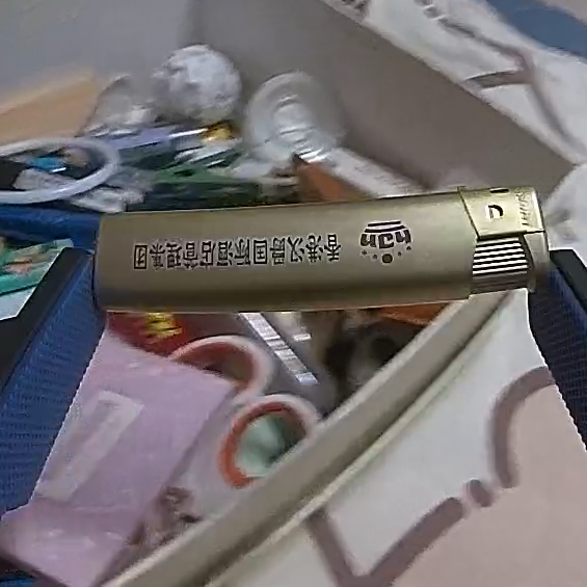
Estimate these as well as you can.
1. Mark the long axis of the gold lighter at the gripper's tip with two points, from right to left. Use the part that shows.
(546,234) and (93,267)
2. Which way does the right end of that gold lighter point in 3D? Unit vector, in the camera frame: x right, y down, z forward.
(0.99, -0.06, -0.09)
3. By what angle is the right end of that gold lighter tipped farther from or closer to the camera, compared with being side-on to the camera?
closer by 3°
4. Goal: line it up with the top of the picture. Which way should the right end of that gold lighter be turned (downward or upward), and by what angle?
turn it down by 4°
